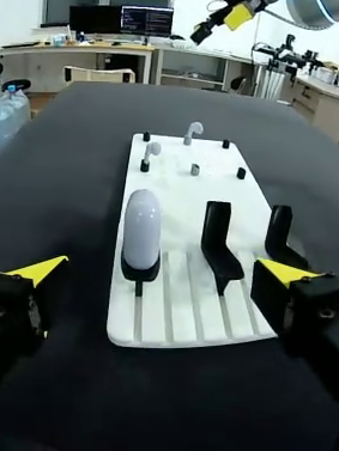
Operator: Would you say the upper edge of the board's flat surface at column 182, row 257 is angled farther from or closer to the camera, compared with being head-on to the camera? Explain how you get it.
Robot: Normal (right, down, forward): (0.12, -0.71, -0.69)
Result: Farther from the camera
